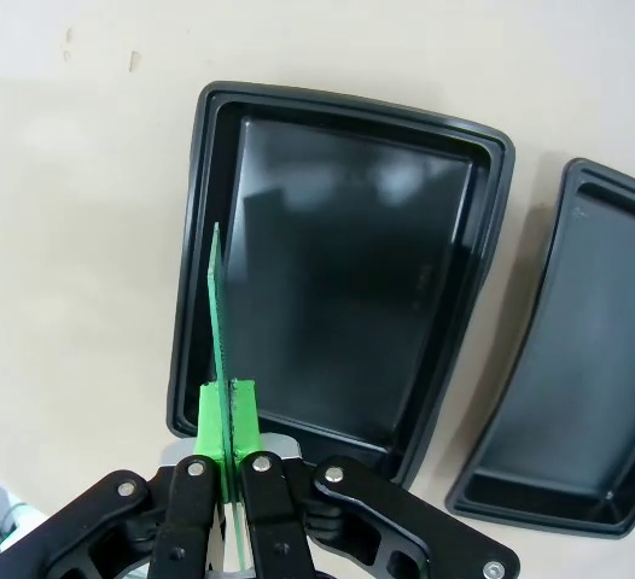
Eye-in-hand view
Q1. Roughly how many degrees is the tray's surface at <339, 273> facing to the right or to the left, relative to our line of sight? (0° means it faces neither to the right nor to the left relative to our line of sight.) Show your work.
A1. Normal (right, down, forward): x=-0.17, y=0.25, z=-0.95
Result: Left by 7°.

